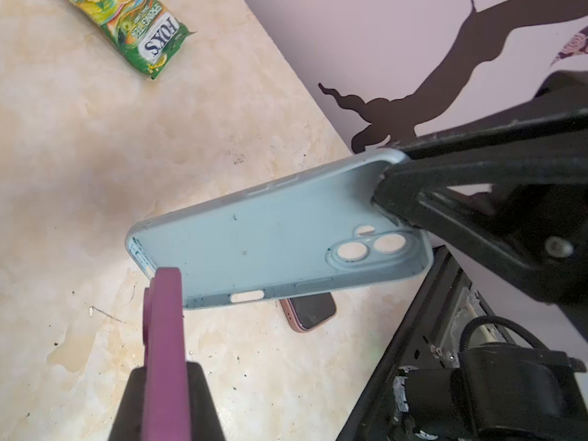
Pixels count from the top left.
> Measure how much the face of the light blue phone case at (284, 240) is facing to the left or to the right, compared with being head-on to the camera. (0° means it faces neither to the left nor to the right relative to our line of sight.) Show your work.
Normal (right, down, forward): [0.07, 0.71, -0.70]
Result: 4 degrees right
